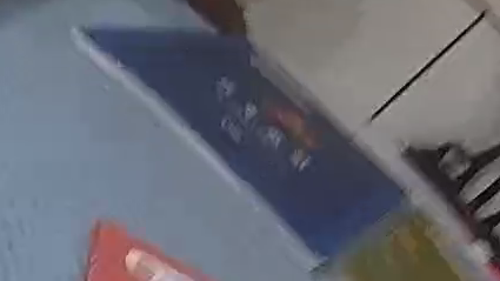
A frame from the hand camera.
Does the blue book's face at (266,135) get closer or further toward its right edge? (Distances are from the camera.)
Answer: further
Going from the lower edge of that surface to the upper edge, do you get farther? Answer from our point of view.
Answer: yes
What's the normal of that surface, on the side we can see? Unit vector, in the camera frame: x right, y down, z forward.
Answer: [0.61, -0.71, -0.35]
